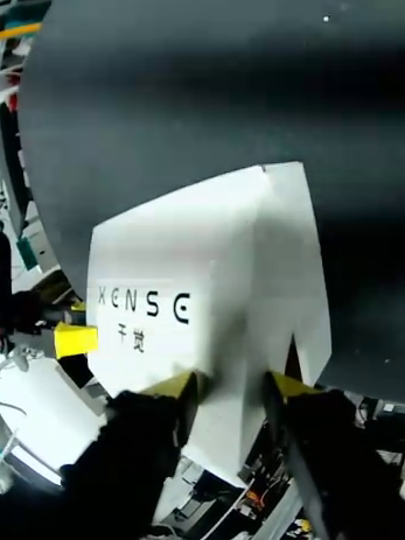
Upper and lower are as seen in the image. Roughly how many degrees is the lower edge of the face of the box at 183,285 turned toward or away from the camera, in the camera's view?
5° toward.
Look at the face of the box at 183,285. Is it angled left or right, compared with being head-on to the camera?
Left.
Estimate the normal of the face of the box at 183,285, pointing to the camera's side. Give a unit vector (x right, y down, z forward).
(-0.71, -0.10, -0.70)
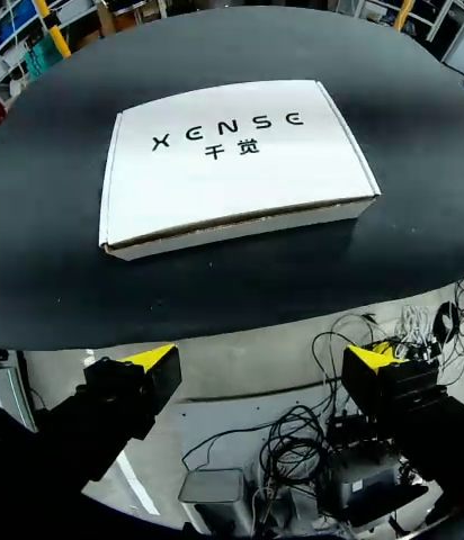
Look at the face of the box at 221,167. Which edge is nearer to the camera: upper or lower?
Lower.
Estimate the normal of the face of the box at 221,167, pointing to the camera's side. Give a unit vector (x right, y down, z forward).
(-0.08, -0.19, -0.98)
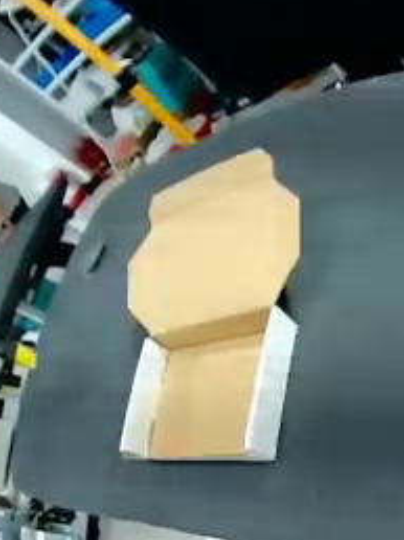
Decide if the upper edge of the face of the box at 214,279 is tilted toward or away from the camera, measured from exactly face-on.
Away.
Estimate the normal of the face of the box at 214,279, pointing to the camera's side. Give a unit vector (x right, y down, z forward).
(-0.69, -0.18, -0.70)
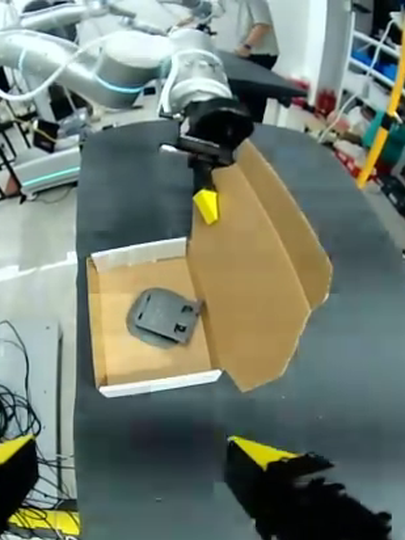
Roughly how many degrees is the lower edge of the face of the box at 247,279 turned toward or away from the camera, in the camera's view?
5° toward.
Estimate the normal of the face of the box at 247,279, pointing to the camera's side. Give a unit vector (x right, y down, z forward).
(-0.91, -0.04, -0.40)
